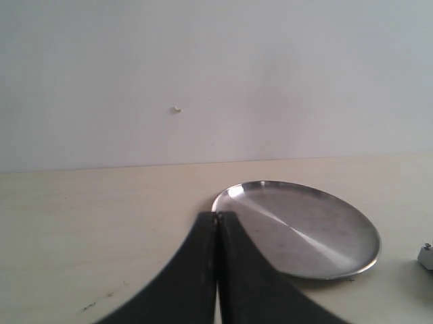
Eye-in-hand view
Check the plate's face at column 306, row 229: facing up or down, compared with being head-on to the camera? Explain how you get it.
Normal (right, down, forward): [0.05, -0.93, -0.37]
Result: up
